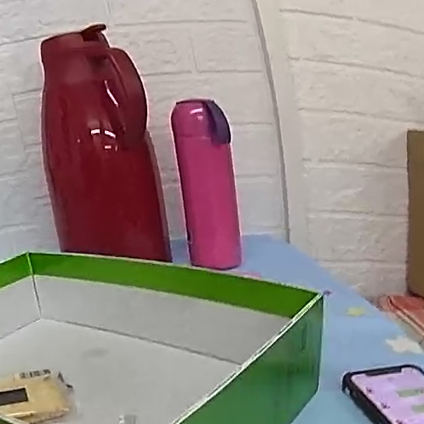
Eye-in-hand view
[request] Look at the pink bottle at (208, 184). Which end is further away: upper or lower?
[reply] lower
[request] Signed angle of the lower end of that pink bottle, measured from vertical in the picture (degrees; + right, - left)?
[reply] 7
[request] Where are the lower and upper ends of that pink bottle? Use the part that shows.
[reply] (217, 269) and (195, 99)
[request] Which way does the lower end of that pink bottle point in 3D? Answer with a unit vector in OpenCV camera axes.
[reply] [0.07, 0.98, 0.21]
